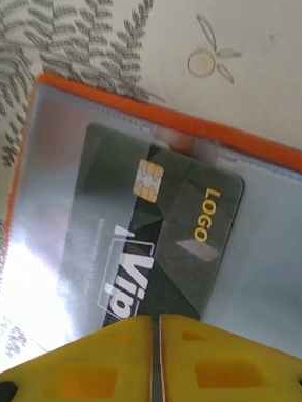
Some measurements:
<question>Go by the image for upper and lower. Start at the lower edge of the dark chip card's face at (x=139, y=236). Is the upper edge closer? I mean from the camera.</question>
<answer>yes</answer>
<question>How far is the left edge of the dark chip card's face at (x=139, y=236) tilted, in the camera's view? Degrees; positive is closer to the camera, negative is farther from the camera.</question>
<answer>-33</answer>
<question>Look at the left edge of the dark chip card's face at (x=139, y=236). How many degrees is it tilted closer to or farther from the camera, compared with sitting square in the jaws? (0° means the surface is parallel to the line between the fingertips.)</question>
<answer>farther by 31 degrees</answer>
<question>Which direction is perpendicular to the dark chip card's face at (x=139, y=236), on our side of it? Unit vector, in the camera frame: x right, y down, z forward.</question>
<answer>[-0.52, 0.13, -0.85]</answer>
